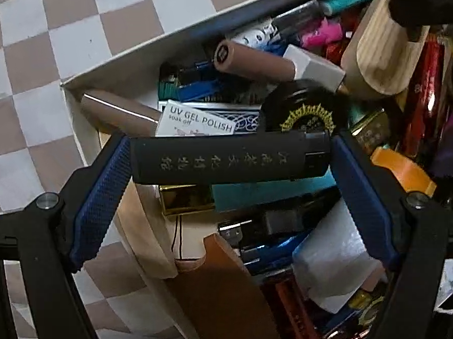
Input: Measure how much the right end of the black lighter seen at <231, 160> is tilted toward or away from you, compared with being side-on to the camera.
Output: 7° away from me.
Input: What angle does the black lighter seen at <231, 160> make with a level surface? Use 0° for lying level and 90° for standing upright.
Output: 2°.
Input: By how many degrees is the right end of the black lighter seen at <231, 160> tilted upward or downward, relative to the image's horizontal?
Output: 3° upward.
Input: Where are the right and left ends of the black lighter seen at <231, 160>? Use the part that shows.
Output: <330, 151> and <131, 162>
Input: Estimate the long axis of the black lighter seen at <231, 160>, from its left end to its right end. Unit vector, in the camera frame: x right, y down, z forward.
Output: x=0.99, y=-0.06, z=0.09
